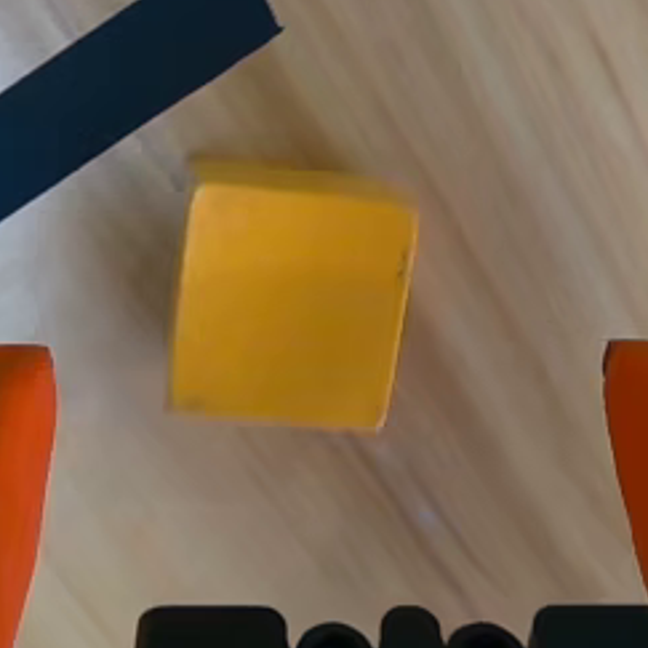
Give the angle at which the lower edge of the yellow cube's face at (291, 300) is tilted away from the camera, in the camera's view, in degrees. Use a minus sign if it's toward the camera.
15
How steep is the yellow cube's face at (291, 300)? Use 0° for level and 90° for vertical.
2°
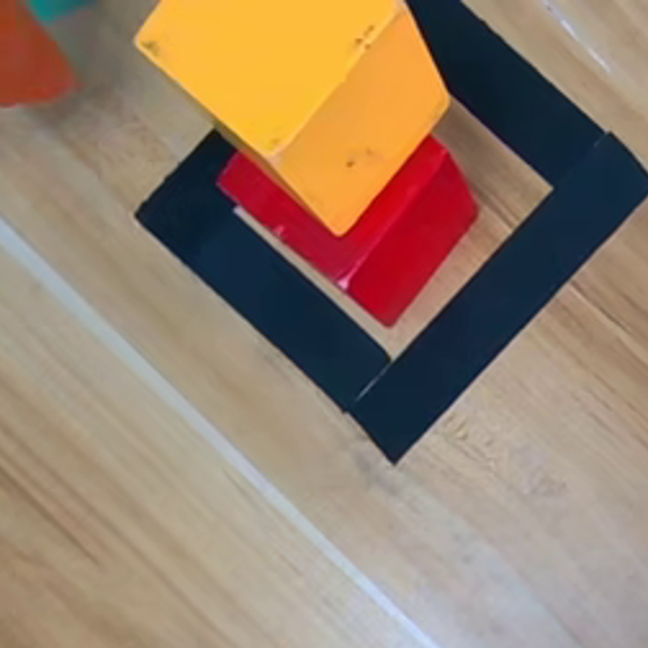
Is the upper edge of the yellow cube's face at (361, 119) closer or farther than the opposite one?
closer
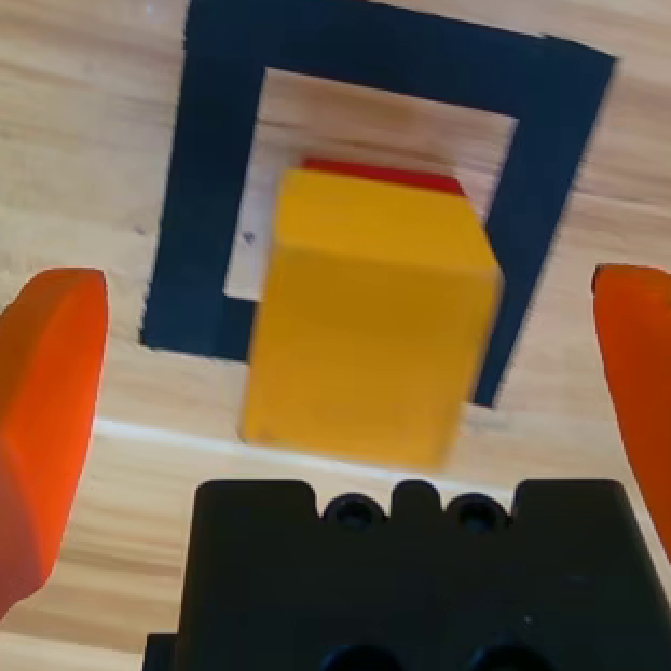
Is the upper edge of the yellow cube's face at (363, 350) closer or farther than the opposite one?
closer
